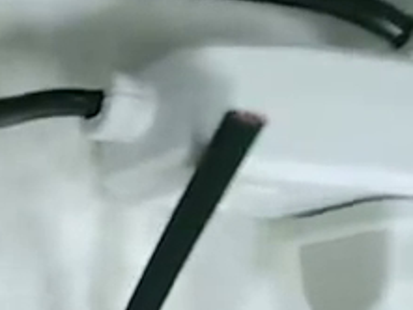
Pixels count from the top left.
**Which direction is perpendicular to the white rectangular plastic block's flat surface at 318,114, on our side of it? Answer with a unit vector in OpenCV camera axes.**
[0.47, -0.21, -0.86]

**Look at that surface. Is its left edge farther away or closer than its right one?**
closer

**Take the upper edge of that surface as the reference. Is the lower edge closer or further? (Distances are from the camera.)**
closer

